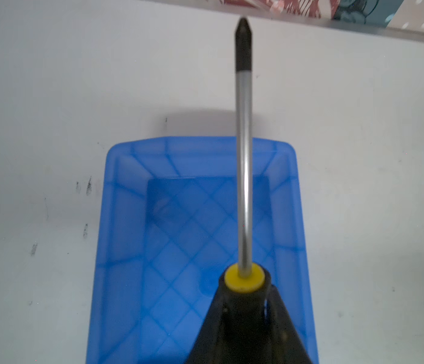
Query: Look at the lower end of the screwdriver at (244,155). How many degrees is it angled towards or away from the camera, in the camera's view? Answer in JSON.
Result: {"direction": "away", "degrees": 12}
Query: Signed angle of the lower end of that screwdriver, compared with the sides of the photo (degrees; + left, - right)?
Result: 0
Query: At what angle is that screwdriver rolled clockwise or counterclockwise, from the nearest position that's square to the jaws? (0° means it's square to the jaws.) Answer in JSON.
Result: {"direction": "none", "degrees": 0}
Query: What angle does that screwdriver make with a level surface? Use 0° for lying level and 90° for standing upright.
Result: 30 degrees
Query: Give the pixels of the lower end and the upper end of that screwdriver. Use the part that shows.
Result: (244,277) and (243,17)
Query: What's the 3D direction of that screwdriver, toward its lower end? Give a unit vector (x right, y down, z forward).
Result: [0.05, 0.96, 0.27]
